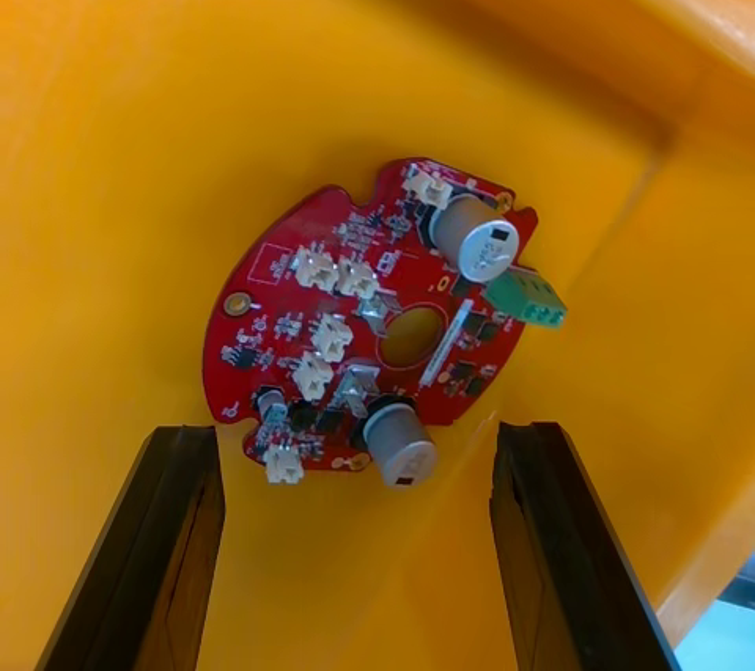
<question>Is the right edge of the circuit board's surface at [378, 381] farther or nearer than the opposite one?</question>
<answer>Farther.</answer>
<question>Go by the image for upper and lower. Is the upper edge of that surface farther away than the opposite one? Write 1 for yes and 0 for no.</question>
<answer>0</answer>
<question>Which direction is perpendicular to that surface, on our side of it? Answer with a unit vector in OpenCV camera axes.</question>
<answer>(0.40, 0.59, -0.70)</answer>
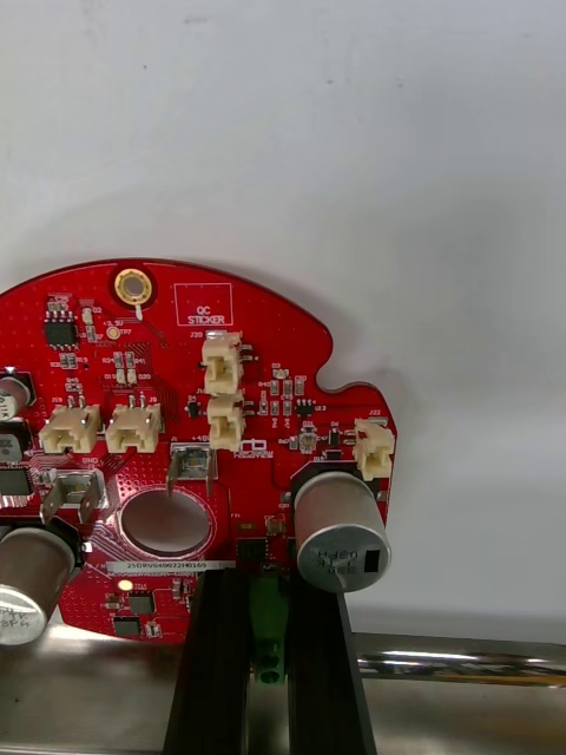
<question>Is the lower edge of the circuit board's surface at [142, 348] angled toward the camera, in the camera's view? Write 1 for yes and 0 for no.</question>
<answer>0</answer>
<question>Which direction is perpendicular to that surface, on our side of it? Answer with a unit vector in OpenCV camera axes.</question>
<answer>(0.07, 0.41, -0.91)</answer>
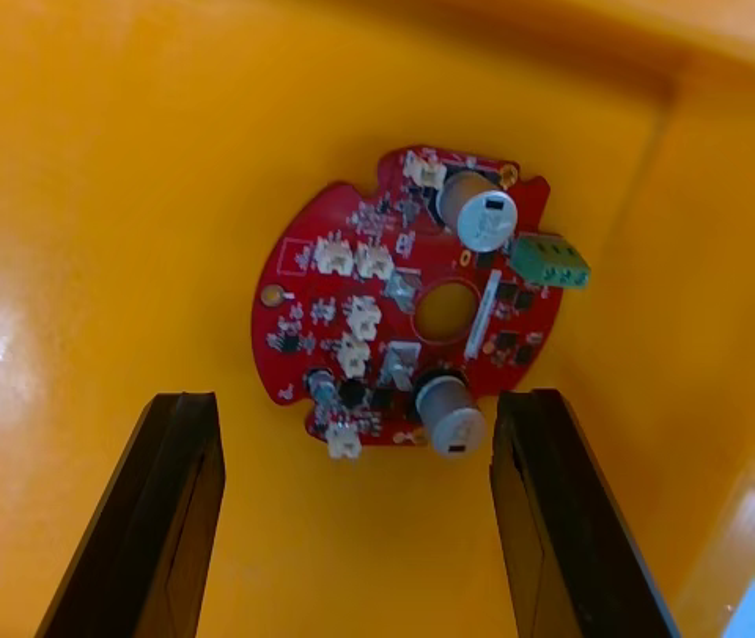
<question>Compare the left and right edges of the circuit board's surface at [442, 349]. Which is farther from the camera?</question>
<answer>The right edge.</answer>
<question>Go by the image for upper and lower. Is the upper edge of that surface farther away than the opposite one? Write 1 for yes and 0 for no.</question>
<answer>0</answer>
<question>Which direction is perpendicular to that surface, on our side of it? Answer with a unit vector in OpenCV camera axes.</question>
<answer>(0.30, 0.54, -0.78)</answer>
